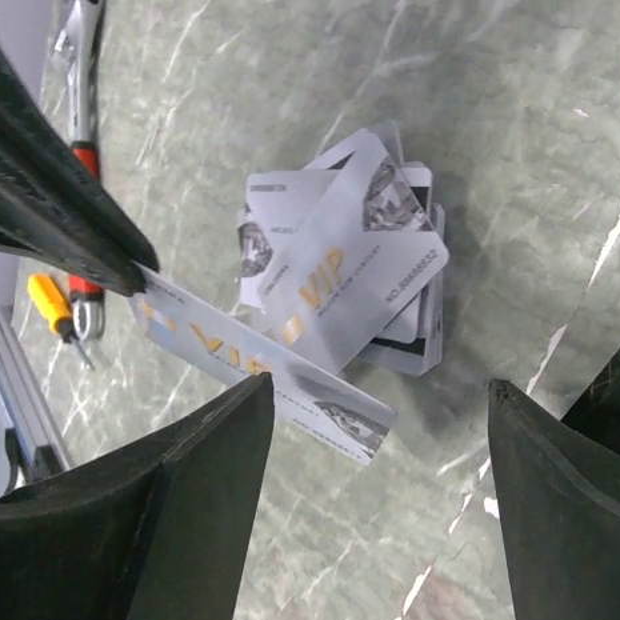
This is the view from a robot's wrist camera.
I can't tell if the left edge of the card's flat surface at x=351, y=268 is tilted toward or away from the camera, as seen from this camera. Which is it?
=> Away from the camera.
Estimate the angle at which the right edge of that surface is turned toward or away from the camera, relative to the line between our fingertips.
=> 43 deg toward the camera.
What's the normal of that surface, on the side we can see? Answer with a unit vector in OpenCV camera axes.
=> x=-0.79, y=0.02, z=-0.62
